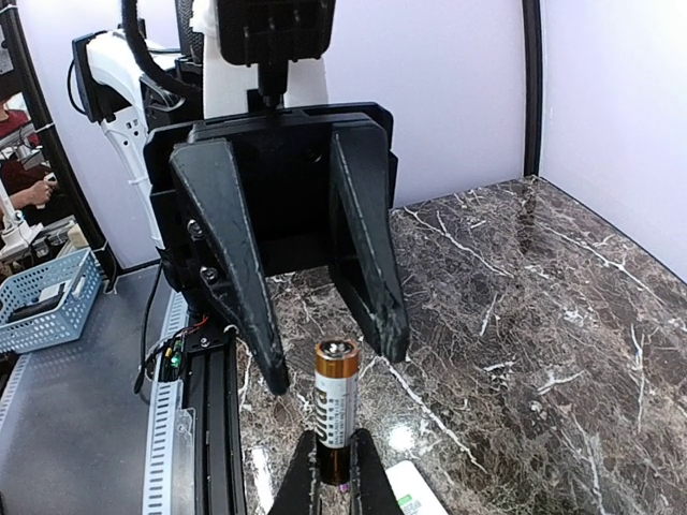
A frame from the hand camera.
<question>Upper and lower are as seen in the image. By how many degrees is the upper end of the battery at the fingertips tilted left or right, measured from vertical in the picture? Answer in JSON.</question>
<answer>{"direction": "right", "degrees": 2}</answer>
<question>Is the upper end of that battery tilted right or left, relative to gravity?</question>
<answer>Right</answer>
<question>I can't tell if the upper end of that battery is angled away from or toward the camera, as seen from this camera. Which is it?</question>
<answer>Toward</answer>
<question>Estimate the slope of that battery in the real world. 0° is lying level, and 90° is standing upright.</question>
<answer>62 degrees</answer>
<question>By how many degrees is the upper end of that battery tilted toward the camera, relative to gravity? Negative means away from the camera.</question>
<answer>-23</answer>
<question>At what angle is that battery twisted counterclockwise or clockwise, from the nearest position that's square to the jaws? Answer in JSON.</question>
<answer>{"direction": "clockwise", "degrees": 2}</answer>
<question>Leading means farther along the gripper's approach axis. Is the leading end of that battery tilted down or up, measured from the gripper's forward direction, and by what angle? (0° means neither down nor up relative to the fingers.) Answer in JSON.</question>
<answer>{"direction": "up", "degrees": 74}</answer>
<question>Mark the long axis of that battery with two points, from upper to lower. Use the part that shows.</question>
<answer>x=337, y=341 and x=332, y=484</answer>
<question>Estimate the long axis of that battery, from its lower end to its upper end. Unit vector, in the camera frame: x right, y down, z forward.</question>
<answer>x=0.03, y=-0.99, z=-0.16</answer>
